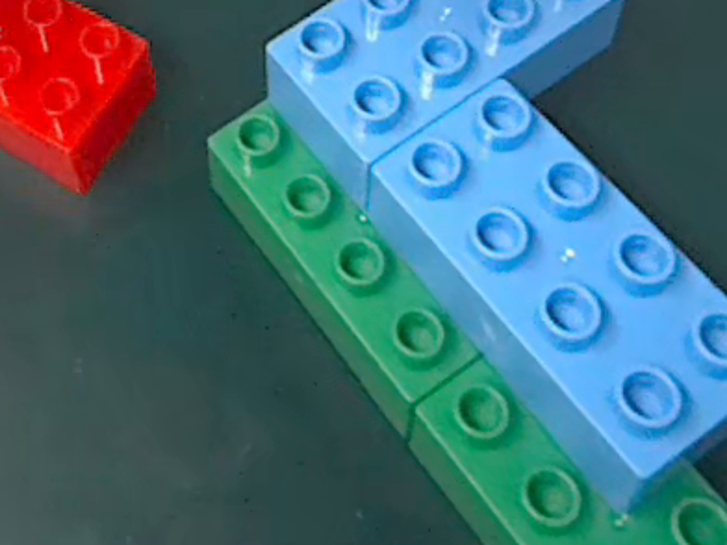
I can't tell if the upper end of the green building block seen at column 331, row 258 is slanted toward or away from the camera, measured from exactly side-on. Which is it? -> away
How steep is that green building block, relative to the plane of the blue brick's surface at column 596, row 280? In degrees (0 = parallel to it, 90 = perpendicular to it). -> 2 deg
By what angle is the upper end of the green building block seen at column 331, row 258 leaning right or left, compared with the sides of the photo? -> left by 38 deg
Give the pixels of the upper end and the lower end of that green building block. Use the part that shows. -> column 226, row 124 and column 446, row 403
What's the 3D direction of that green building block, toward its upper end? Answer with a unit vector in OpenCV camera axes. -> [-0.60, -0.74, 0.30]
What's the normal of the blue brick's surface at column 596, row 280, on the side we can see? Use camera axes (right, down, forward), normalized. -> [0.10, -0.41, -0.91]
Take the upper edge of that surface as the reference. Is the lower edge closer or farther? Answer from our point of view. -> closer
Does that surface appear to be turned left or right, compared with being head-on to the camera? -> right
